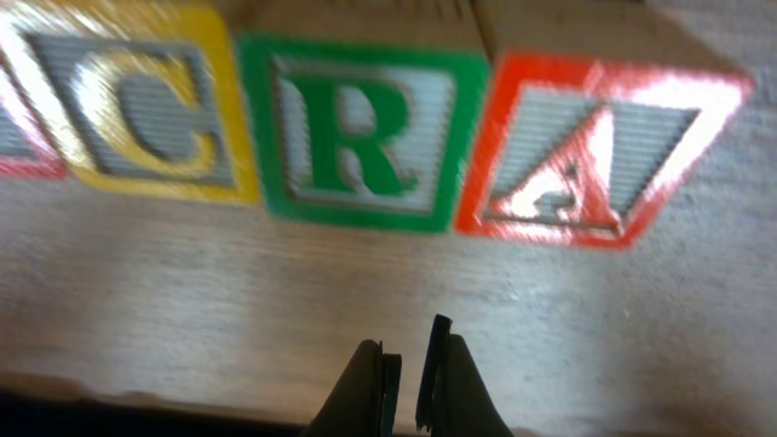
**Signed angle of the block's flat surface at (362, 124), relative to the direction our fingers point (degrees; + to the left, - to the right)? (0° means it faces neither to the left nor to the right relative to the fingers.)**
4

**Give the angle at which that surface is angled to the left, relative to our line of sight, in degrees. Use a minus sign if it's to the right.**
8

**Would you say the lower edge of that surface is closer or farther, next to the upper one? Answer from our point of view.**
Farther

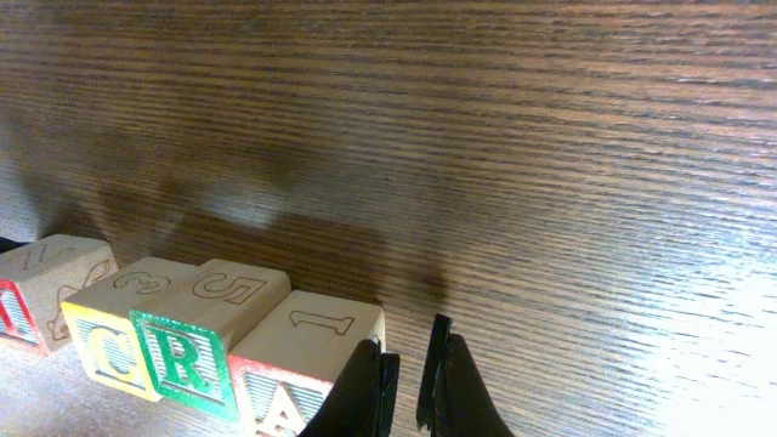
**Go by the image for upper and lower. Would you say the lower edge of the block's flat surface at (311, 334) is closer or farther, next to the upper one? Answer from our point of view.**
Closer

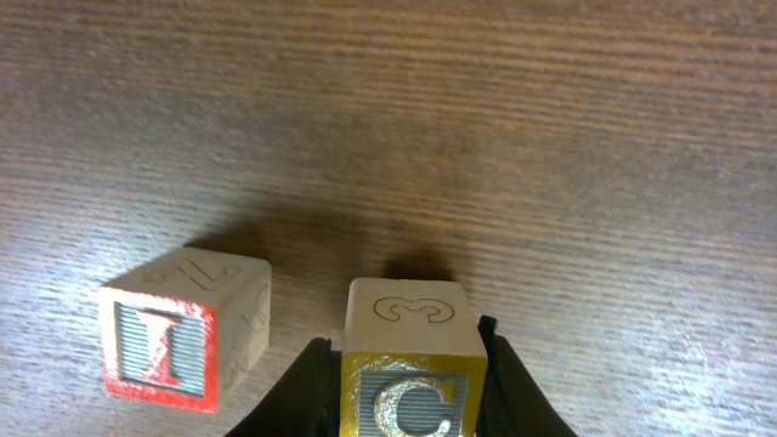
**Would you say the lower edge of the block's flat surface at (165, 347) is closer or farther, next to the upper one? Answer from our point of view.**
Farther

